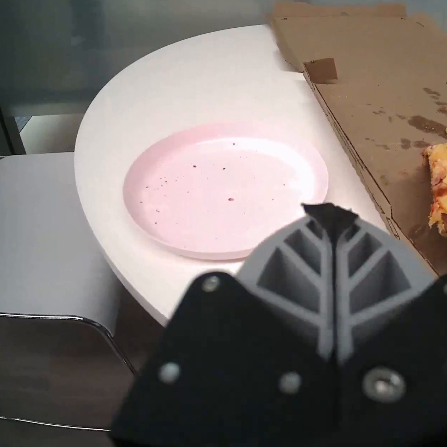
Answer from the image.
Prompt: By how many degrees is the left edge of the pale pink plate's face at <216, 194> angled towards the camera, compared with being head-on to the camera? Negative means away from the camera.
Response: -6

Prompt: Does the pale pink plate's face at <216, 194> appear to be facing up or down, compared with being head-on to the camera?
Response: up

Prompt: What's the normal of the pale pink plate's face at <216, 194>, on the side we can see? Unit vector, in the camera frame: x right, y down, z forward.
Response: [-0.06, -0.69, -0.72]

